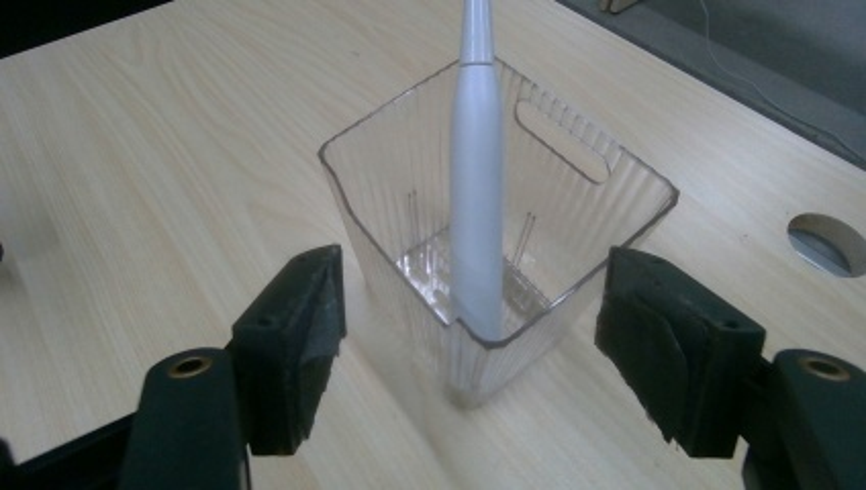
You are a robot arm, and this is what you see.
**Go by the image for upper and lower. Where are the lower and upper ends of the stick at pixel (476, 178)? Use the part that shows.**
(476, 339) and (476, 0)

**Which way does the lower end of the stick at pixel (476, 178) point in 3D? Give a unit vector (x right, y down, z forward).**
[0.02, 0.99, 0.15]

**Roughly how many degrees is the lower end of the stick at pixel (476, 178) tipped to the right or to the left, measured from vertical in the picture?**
0 deg

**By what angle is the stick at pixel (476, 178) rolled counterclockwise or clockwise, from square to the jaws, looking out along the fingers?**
1 deg CCW

